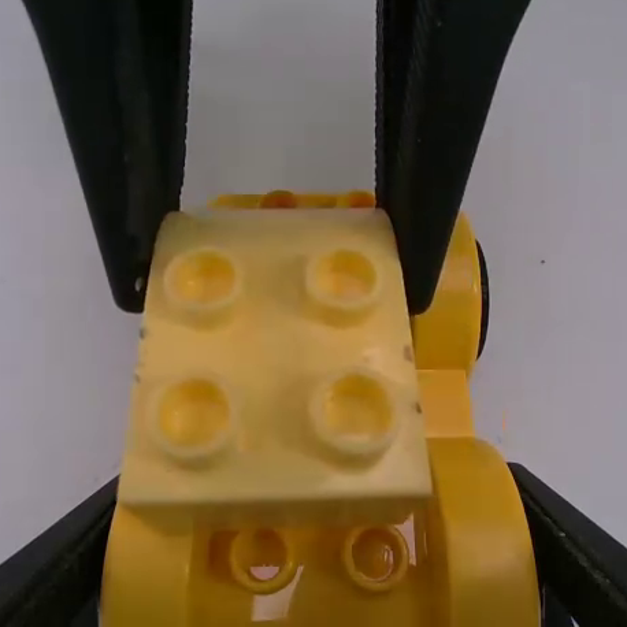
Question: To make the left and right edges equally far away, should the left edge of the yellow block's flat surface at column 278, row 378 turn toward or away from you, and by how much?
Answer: turn it toward me by 5 deg

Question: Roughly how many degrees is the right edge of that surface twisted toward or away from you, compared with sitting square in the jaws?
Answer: 0 deg

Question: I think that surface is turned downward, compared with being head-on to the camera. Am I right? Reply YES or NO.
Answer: NO

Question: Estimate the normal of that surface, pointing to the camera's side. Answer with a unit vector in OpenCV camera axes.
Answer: [-0.02, -0.49, -0.87]

